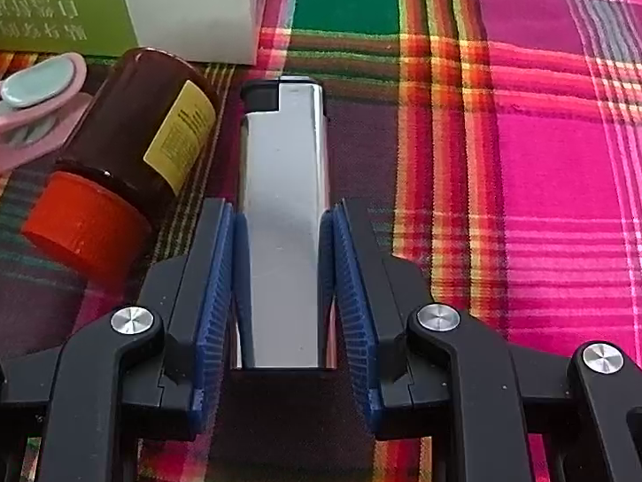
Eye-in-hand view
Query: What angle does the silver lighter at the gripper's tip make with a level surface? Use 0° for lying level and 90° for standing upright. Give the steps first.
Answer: Ends: upper (287, 77); lower (275, 371)
Axis, lower to upper (right, down, forward): [0.01, -0.95, 0.32]
Up: [0.05, -0.39, -0.92]
Result: 4°
